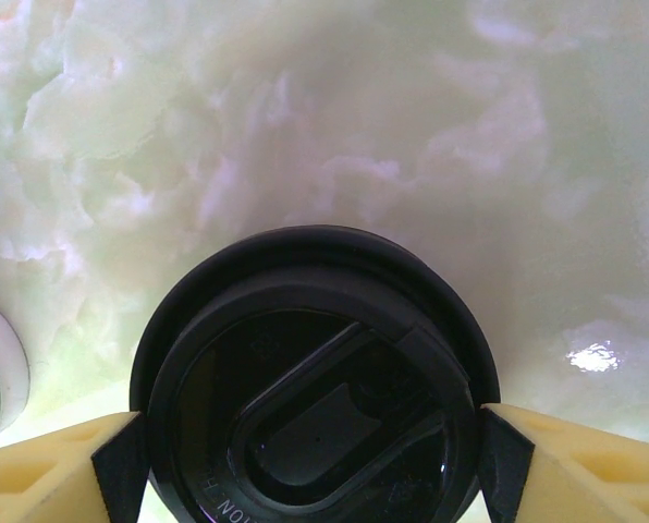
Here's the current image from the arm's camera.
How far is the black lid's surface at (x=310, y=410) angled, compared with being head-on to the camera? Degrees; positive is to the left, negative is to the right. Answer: 5
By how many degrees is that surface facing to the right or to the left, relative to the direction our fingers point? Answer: Left by 5°.
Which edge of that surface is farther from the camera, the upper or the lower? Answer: Lower.
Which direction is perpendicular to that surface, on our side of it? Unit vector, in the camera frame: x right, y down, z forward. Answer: (-0.04, 0.21, -0.98)
